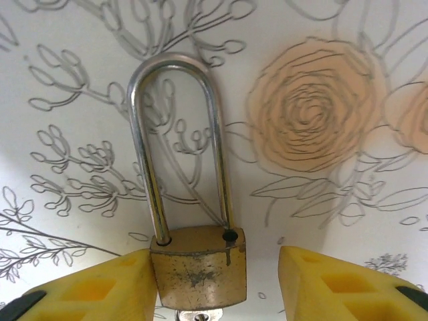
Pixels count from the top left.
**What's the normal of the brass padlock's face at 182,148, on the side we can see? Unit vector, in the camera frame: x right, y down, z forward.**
x=0.06, y=0.44, z=-0.90

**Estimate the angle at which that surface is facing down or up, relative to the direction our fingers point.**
down by 1 degree

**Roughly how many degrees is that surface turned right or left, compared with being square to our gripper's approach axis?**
right by 4 degrees

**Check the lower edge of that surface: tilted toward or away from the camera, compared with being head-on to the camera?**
away

